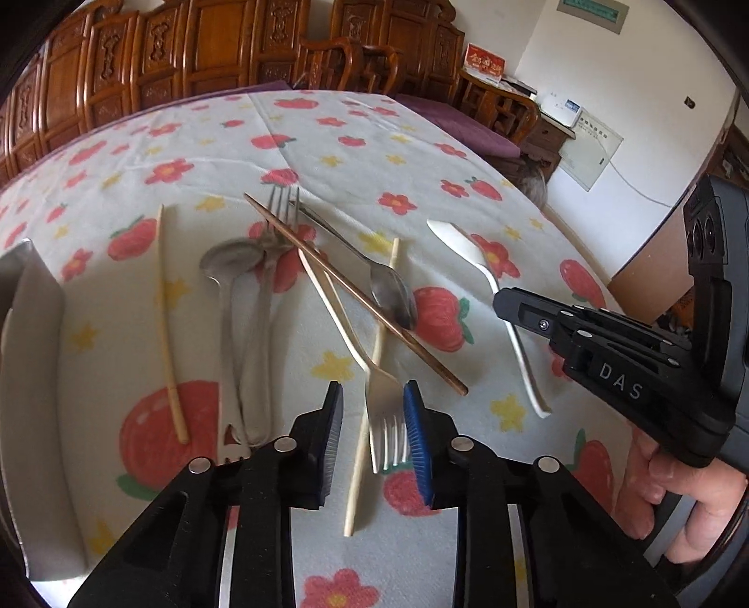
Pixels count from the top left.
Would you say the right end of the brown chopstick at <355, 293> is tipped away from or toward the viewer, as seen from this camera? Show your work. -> Ends: right <467, 393>; left <244, 194>
Axis, left to right (right, down, forward): [0.73, 0.65, -0.24]
Result: toward
